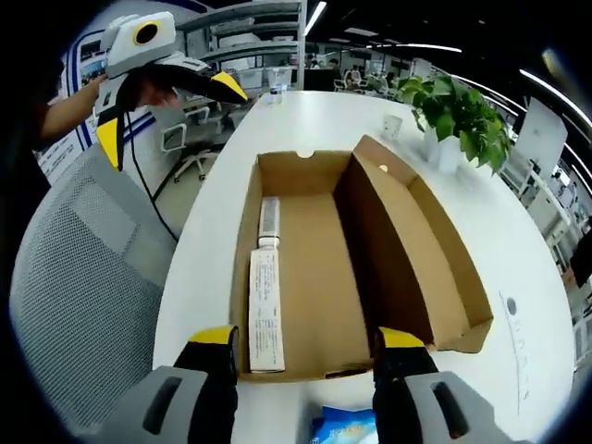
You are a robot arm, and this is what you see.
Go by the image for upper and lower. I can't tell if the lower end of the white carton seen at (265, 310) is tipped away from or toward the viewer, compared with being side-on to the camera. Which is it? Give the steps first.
Ends: lower (269, 372); upper (264, 248)
Axis, upper to lower (right, down, forward): [0.09, 0.72, -0.68]
Result: toward
